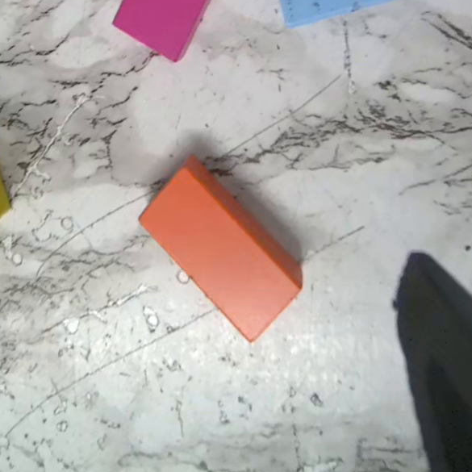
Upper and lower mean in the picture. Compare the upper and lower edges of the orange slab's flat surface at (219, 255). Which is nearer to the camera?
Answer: the upper edge
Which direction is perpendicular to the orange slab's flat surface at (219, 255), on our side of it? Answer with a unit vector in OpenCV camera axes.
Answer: [-0.13, 0.39, -0.91]
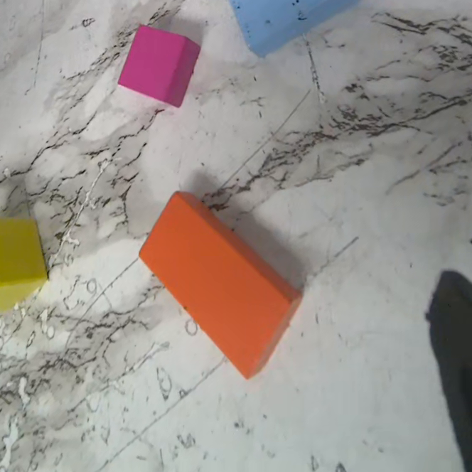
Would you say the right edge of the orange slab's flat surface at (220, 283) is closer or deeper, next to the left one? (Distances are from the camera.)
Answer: closer
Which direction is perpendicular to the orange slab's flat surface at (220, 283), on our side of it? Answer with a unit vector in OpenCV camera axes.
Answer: [-0.42, 0.01, -0.91]
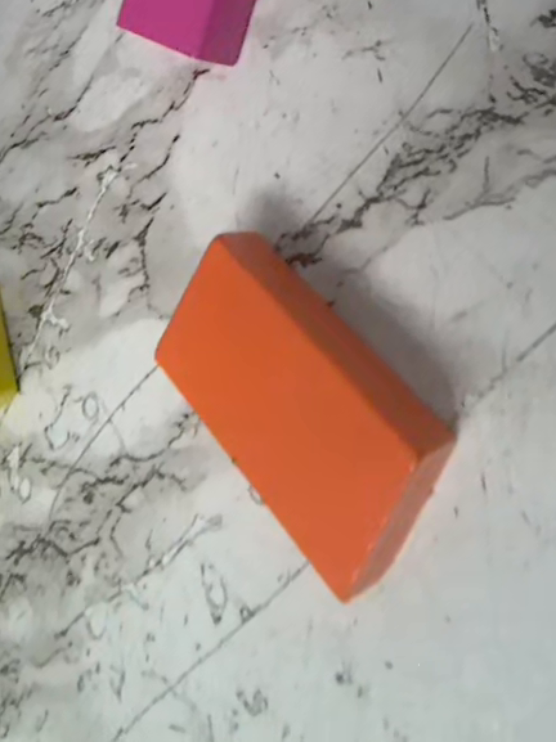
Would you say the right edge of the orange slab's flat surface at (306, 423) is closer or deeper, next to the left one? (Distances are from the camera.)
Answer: closer
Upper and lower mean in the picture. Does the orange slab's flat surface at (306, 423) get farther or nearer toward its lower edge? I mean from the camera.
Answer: farther
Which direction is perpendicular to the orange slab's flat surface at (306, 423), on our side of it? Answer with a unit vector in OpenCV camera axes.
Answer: [-0.62, 0.12, -0.78]
